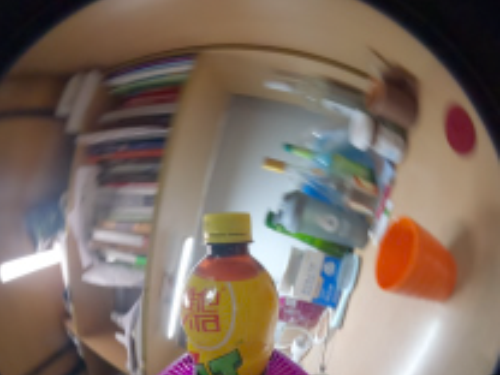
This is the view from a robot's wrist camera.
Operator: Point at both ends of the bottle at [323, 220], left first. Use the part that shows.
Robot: [276, 207] and [368, 235]
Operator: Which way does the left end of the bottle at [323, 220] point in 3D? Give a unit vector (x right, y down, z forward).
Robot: (-0.97, -0.20, 0.14)
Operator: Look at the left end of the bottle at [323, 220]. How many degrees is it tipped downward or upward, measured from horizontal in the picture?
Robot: Up by 17 degrees
